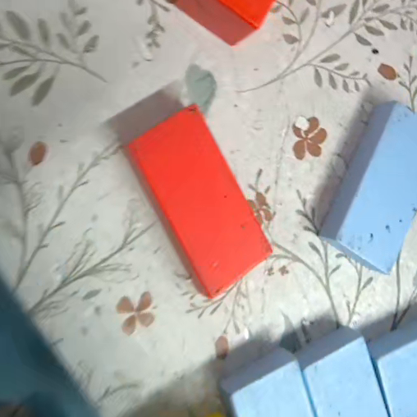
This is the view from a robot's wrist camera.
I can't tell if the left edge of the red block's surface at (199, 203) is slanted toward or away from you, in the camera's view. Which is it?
toward

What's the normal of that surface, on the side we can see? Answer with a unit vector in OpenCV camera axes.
(0.23, 0.04, -0.97)

